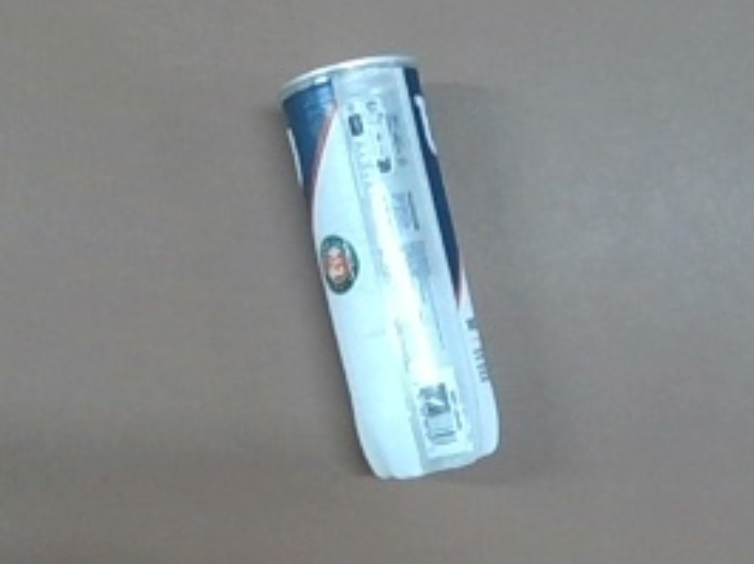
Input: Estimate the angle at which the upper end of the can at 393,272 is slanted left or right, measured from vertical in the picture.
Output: 13° left.
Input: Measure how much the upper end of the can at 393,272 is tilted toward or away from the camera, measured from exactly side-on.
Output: 3° away from the camera.
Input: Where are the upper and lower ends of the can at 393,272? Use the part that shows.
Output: 343,64 and 440,471
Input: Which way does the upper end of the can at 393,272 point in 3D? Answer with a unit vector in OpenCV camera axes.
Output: [-0.23, -0.97, 0.04]
